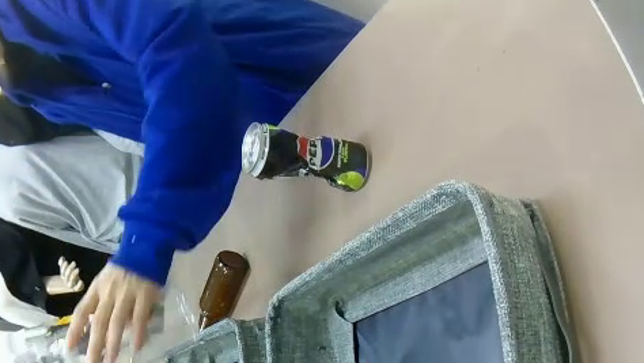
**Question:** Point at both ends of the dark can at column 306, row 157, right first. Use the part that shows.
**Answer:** column 370, row 168 and column 241, row 148

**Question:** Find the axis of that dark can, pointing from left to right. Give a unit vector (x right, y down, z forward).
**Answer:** x=0.87, y=0.12, z=0.47

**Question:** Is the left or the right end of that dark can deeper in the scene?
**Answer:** the right end

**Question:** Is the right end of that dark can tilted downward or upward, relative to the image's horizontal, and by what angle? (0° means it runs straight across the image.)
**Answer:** downward by 9 degrees

